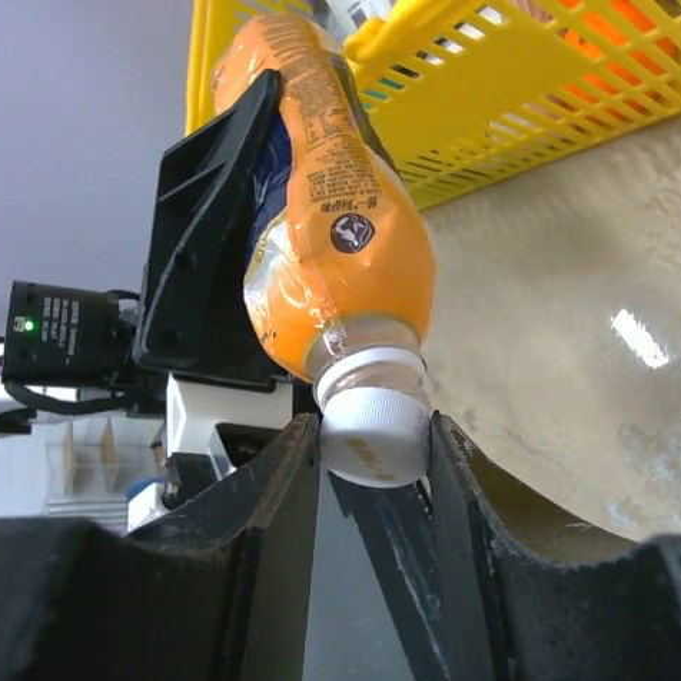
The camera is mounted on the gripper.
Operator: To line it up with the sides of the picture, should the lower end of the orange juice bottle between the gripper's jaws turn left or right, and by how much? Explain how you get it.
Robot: Ends: lower (378,489); upper (302,10)
Result: Turn it 9 deg left.
